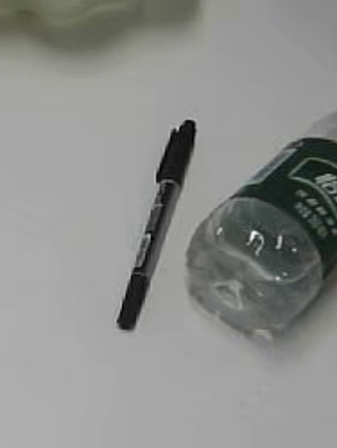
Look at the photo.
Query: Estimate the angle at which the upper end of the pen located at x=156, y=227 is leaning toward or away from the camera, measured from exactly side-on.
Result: Away by 41 degrees.
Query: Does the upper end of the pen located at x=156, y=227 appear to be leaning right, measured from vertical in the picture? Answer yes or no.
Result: Yes.
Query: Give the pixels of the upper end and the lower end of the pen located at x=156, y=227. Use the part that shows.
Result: x=188, y=120 and x=125, y=330
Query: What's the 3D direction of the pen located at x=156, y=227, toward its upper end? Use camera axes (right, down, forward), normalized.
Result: (0.21, -0.73, 0.65)
